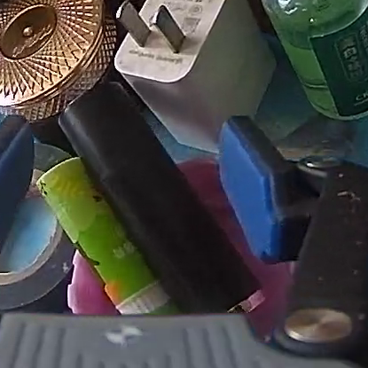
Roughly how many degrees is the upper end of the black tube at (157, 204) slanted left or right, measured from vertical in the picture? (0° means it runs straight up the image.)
33° left
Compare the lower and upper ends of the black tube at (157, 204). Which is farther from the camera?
upper
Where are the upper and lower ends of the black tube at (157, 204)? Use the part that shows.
(86, 92) and (229, 313)
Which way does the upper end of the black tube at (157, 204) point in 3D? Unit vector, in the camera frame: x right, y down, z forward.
[-0.54, -0.82, 0.18]
